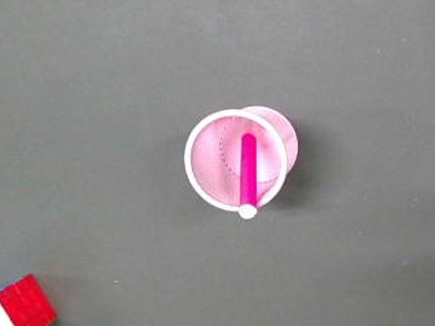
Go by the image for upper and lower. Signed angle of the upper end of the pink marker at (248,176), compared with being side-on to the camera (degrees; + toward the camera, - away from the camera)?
-42
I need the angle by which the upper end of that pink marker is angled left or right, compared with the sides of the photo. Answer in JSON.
{"direction": "none", "degrees": 0}
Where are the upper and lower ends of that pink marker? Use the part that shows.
(249,133) and (248,218)
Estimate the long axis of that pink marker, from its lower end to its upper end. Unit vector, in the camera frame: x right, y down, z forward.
(0.05, -0.73, 0.68)
